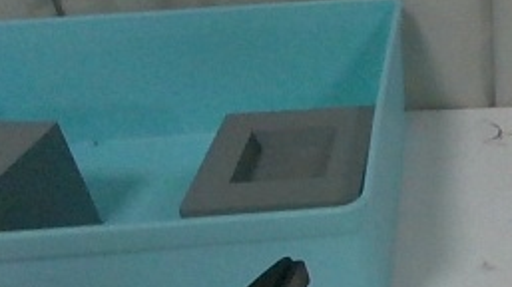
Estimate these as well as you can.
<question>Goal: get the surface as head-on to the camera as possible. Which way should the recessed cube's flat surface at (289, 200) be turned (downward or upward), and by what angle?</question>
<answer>turn it down by 53 deg</answer>
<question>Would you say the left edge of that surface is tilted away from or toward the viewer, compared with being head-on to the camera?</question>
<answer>away</answer>
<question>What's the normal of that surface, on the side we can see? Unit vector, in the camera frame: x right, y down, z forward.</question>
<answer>[-0.19, -0.82, -0.53]</answer>
